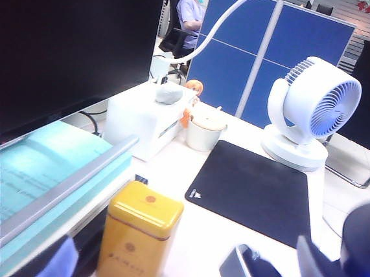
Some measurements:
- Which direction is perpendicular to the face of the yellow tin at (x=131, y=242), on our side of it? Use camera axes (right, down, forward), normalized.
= (-0.34, 0.36, -0.86)
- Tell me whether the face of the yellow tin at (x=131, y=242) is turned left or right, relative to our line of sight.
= Left.
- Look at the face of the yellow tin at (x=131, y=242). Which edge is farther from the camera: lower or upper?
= Lower.
